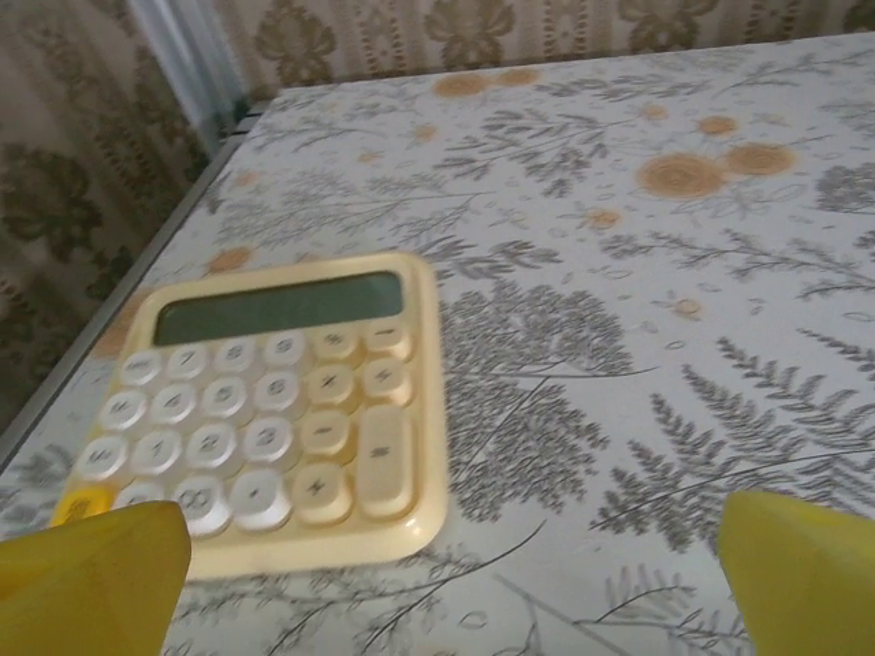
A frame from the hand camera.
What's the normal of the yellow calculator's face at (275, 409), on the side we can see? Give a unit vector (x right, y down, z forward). (-0.14, -0.69, -0.71)
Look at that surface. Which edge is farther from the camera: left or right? Left.
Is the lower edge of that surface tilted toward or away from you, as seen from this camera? Toward.
